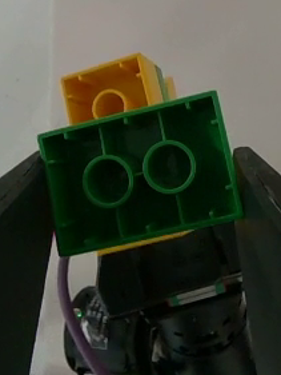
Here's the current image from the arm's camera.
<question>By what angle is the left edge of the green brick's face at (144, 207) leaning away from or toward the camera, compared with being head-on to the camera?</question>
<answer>away by 8 degrees</answer>
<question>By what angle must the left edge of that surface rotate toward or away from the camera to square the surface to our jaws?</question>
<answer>turn it toward the camera by 5 degrees</answer>
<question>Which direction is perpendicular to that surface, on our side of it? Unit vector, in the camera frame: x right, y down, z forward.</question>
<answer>[-0.14, 0.06, -0.99]</answer>
